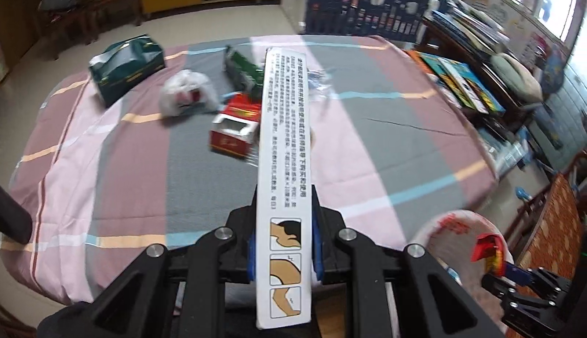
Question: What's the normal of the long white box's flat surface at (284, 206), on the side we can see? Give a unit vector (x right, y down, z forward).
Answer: [0.29, -0.32, -0.90]

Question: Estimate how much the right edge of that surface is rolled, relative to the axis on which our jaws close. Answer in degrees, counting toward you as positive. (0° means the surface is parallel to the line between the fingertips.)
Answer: -14

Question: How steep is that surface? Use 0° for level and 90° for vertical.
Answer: 15°.

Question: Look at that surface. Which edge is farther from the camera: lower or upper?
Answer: Upper.

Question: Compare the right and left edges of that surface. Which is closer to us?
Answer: Left.

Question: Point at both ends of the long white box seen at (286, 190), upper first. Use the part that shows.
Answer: (287, 48) and (283, 329)

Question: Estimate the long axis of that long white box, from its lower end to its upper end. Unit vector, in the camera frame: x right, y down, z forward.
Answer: [0.00, -0.94, 0.33]

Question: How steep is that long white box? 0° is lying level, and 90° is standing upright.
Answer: 12°.

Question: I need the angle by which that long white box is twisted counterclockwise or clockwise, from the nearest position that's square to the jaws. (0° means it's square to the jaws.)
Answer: CW by 1°.

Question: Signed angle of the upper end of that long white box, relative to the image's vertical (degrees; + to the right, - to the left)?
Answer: 1

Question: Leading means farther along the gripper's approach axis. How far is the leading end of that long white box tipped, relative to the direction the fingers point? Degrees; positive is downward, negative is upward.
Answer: -47

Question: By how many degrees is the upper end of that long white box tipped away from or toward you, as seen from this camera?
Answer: Away by 21°.

